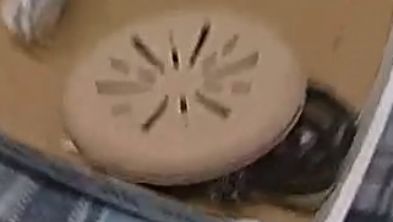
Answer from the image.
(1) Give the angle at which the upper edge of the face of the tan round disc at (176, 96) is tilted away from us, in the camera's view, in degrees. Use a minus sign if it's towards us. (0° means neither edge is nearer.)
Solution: 38
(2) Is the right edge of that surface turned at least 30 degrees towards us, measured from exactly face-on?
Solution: No.
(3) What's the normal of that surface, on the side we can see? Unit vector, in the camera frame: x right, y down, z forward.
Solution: [-0.17, -0.59, -0.79]
